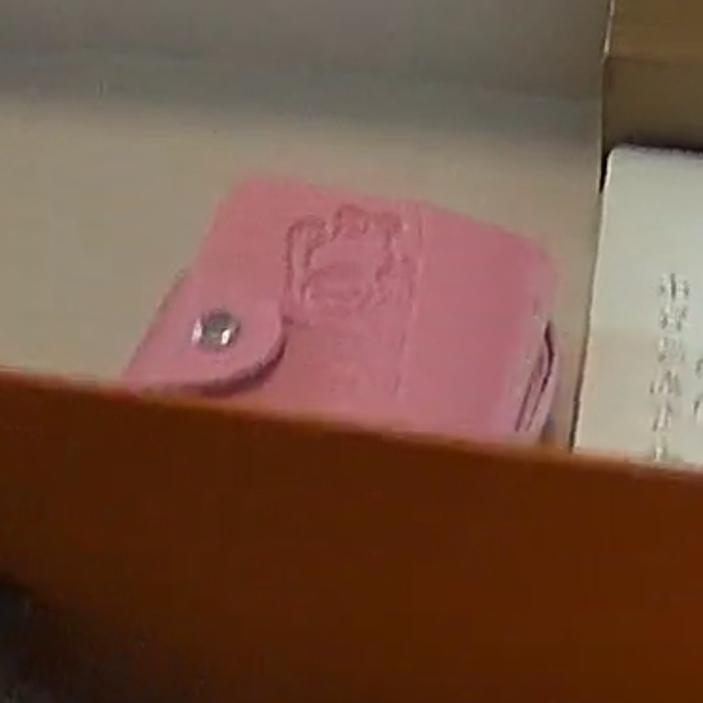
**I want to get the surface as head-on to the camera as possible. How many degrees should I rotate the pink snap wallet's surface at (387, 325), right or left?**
turn it left by 12 degrees

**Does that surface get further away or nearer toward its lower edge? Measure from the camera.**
nearer

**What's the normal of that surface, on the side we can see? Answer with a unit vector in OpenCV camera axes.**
x=0.14, y=-0.61, z=-0.78

